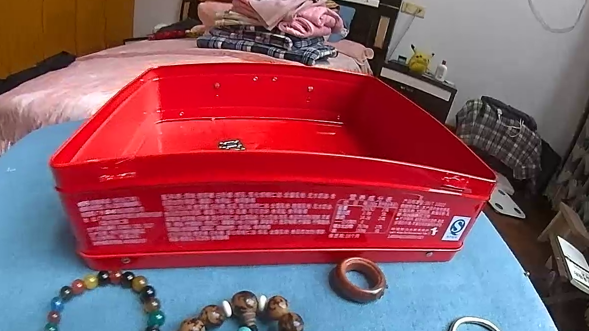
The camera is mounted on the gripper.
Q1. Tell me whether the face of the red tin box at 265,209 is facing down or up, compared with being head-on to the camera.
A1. Down

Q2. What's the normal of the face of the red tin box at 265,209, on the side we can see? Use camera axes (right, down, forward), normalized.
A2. x=0.16, y=0.47, z=-0.87

